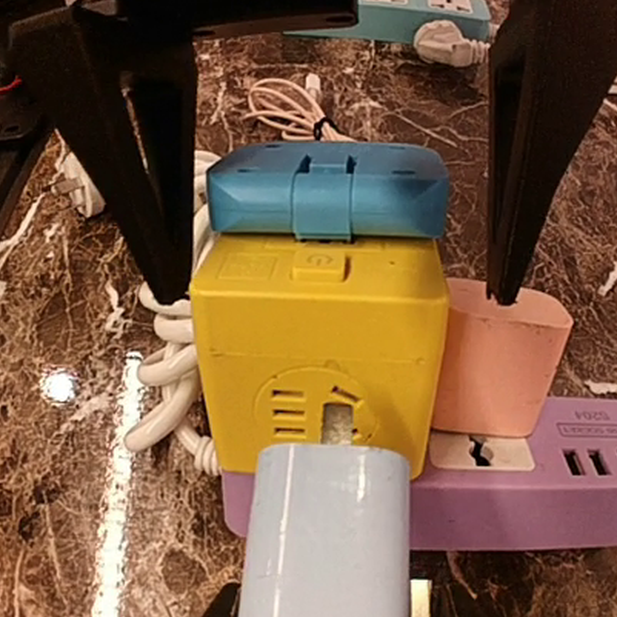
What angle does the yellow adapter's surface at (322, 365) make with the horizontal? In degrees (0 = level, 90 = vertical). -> 59 deg
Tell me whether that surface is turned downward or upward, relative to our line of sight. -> downward
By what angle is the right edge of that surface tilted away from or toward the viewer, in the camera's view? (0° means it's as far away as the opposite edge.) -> toward the viewer by 4 deg
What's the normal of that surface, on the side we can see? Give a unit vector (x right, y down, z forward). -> [-0.08, 0.45, -0.89]
